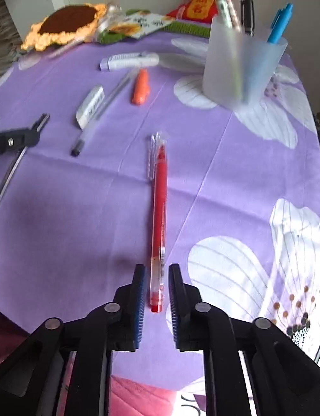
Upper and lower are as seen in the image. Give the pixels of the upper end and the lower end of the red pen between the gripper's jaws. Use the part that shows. (161, 133) and (156, 312)
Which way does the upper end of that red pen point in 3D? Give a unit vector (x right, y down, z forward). x=0.03, y=-0.95, z=0.30
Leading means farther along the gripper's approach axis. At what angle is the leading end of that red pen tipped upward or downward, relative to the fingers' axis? upward by 61°
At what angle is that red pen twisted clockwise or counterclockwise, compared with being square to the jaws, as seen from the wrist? clockwise by 2°
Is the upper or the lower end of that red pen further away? the upper end
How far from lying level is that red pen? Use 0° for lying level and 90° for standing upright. 1°
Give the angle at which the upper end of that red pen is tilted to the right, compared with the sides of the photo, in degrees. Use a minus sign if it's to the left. 2
